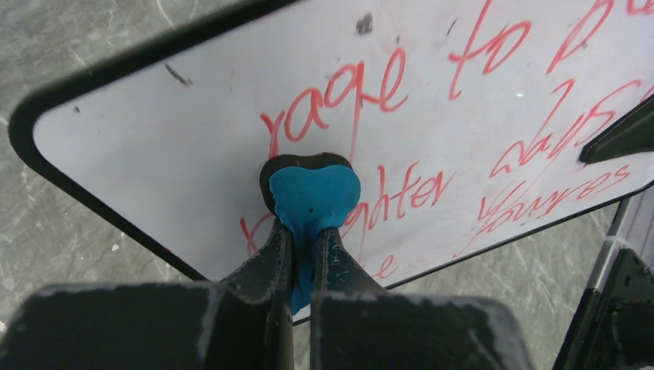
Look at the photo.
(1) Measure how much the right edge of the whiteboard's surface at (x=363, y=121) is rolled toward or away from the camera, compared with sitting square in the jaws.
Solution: 16 degrees away
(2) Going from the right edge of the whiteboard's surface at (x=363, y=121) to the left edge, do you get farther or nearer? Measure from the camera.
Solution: Nearer
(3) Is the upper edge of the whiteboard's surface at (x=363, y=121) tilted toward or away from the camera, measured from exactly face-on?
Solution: Toward
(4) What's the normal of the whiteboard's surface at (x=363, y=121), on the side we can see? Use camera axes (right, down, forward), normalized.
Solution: x=0.27, y=0.68, z=-0.68
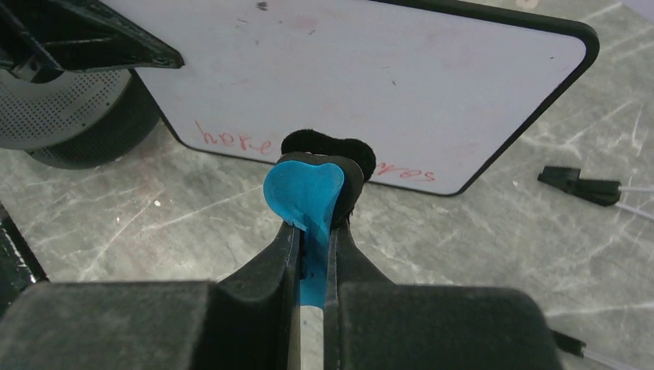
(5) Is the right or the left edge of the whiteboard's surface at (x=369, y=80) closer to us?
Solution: Right
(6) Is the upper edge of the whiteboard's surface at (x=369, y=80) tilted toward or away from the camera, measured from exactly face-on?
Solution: Toward
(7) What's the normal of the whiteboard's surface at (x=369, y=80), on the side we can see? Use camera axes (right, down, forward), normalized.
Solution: x=-0.20, y=0.88, z=-0.43
